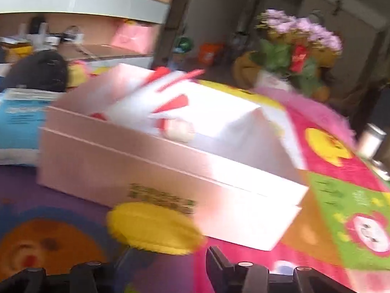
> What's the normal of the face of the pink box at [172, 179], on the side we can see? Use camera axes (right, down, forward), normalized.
[-0.01, 0.39, -0.92]
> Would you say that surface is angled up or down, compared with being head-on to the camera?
down
